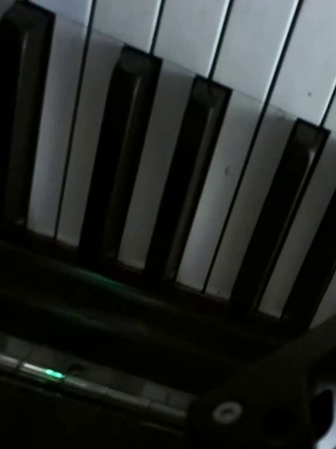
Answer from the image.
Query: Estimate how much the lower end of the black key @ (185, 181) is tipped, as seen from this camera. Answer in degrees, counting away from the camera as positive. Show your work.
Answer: Ends: lower (157, 282); upper (213, 81)
Axis, upper to lower (right, down, forward): (-0.20, 0.80, 0.56)
Result: 30
